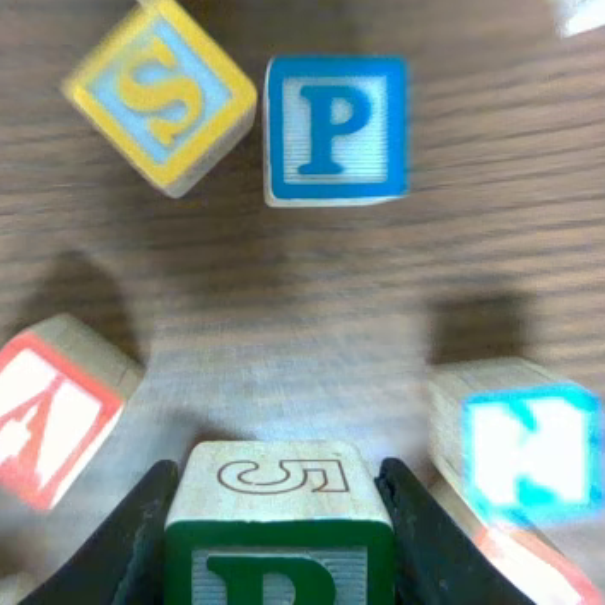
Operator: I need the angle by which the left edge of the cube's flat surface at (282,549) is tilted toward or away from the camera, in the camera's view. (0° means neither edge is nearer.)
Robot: Toward by 1 degree
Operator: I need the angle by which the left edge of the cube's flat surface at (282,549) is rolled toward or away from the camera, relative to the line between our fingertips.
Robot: 0 degrees
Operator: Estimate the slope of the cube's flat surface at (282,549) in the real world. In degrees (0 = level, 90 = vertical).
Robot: 4 degrees
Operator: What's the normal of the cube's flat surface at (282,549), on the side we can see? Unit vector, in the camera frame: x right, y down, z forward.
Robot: x=0.06, y=0.05, z=-1.00
